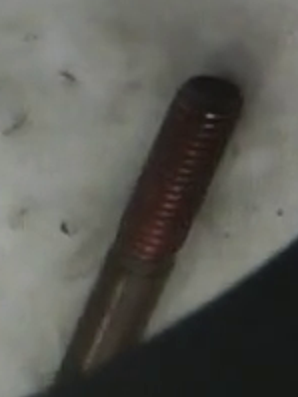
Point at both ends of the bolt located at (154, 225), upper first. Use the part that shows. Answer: (221, 78) and (80, 390)
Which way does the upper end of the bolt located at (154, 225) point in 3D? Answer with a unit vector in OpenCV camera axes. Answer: [0.28, -0.77, -0.57]
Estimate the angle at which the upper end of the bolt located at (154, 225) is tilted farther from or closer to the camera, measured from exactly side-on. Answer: closer by 37°
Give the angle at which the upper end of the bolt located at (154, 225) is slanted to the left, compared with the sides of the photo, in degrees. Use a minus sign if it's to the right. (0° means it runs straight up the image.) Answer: -24
